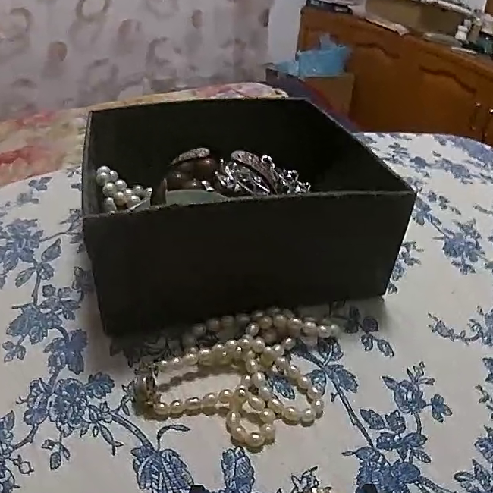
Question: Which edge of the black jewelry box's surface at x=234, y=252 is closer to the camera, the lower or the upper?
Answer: The upper edge.

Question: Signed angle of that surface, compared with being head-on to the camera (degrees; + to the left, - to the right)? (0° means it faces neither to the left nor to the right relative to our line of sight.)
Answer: -18

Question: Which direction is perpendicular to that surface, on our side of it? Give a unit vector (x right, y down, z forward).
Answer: (0.27, 0.57, -0.78)

